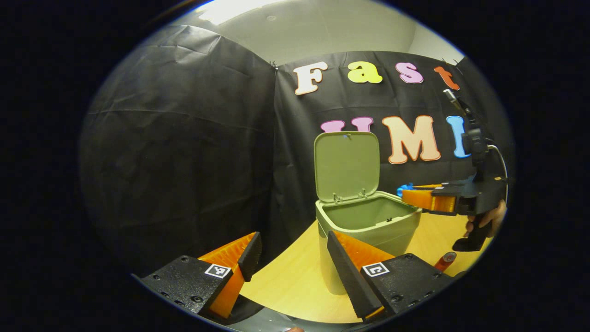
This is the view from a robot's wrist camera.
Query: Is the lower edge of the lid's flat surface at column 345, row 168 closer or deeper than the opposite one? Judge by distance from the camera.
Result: deeper
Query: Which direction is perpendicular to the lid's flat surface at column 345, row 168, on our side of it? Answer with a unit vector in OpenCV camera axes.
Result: (0.07, 0.15, -0.99)
